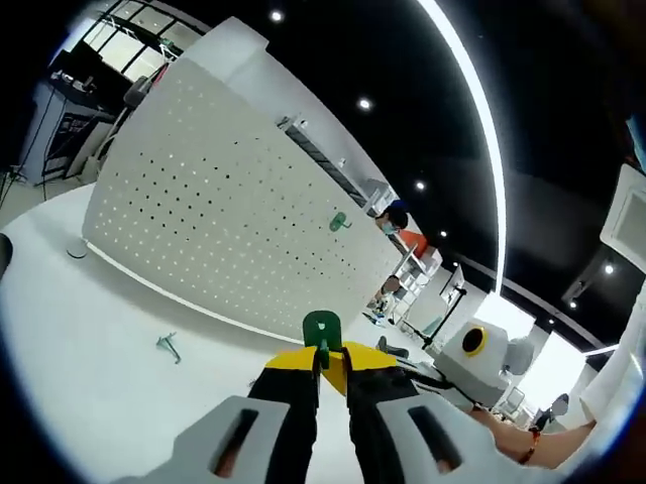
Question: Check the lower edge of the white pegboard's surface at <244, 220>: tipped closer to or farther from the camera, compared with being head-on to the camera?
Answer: Farther.

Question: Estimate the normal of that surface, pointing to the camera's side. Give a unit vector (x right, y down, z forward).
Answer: x=0.46, y=0.36, z=-0.81

